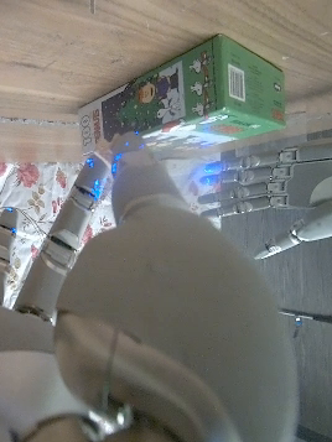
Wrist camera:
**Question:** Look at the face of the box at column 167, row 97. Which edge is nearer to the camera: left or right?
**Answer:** Right

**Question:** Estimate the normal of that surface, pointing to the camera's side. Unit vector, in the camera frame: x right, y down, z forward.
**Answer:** x=-0.49, y=0.10, z=-0.87

